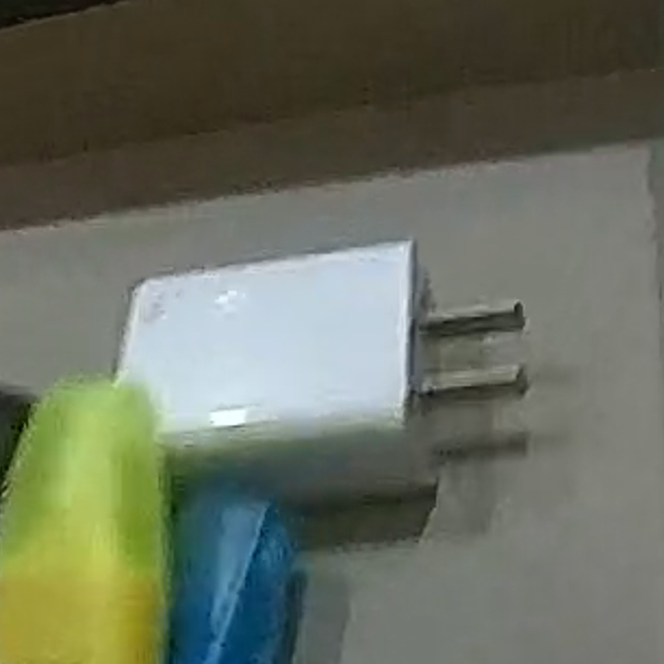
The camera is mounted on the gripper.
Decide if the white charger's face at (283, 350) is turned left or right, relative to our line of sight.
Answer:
left
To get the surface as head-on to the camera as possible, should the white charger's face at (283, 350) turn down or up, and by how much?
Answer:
turn it down by 37 degrees
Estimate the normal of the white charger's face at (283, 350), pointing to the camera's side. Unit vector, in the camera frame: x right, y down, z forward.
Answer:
[-0.28, -0.58, -0.77]
